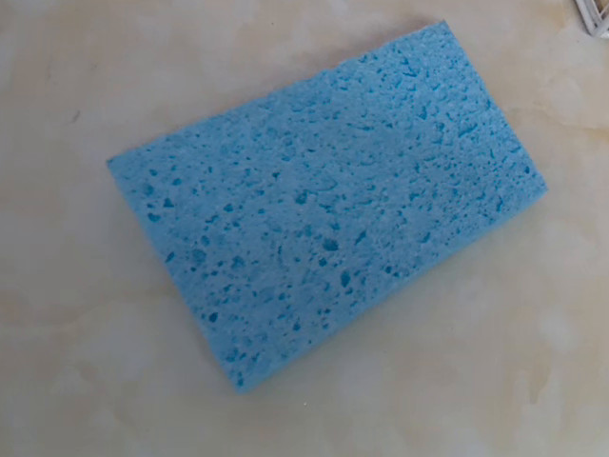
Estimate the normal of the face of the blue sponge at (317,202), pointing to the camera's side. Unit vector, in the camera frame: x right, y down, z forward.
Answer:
x=0.03, y=-0.28, z=-0.96
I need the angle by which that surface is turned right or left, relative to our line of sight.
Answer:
right by 3°
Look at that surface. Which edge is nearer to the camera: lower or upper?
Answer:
lower
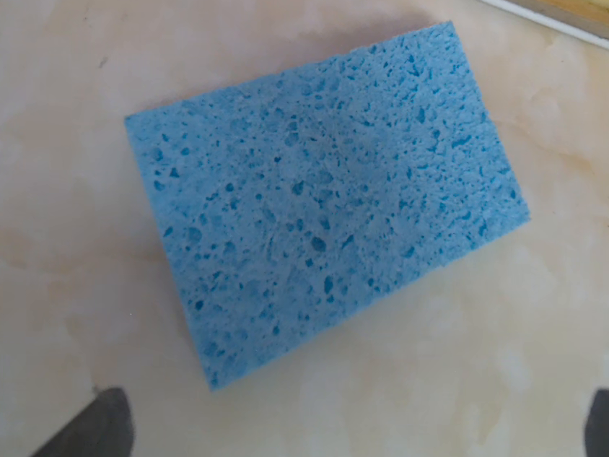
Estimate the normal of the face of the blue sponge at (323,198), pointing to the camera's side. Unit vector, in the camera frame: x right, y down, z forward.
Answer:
x=0.23, y=-0.08, z=-0.97
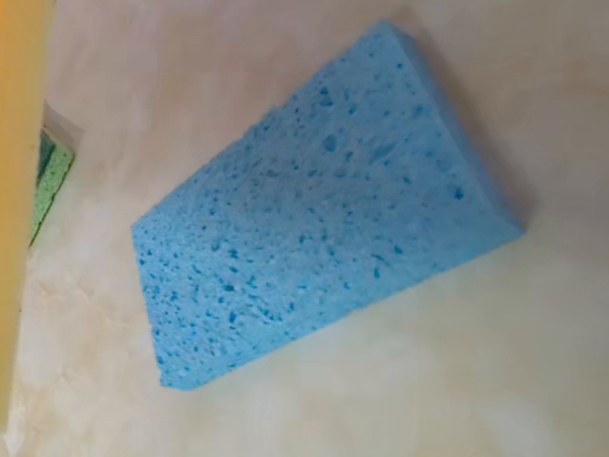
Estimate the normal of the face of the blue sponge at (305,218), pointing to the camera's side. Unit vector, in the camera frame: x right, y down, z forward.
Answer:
x=-0.58, y=-0.27, z=-0.77
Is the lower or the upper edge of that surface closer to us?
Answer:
lower
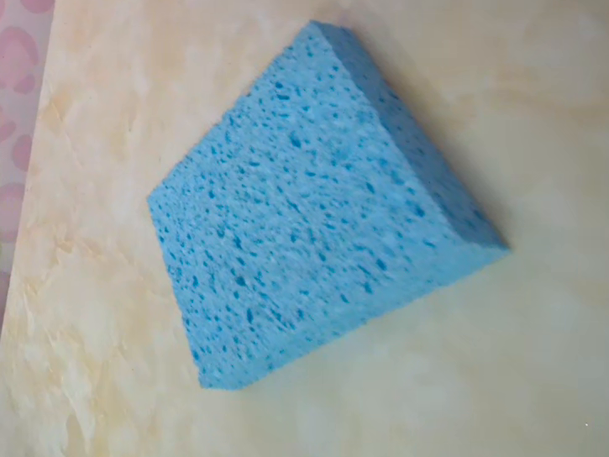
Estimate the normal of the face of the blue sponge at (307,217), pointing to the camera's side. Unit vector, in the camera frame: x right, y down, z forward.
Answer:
x=-0.74, y=-0.04, z=-0.68
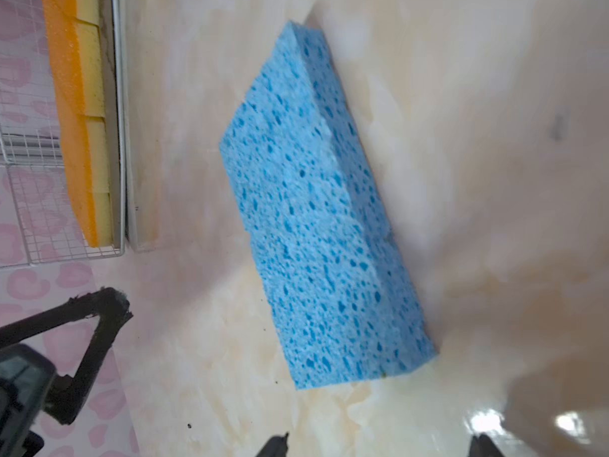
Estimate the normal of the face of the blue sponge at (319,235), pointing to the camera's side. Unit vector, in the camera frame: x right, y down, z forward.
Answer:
x=-0.80, y=0.12, z=-0.58
